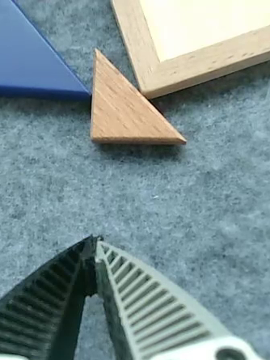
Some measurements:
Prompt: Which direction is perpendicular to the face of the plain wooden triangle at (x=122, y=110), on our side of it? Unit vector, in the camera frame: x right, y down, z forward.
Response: (-0.09, -0.11, -0.99)

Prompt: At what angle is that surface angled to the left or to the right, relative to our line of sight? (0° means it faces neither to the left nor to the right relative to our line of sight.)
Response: 7 degrees left

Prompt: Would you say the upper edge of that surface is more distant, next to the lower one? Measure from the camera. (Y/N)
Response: Y

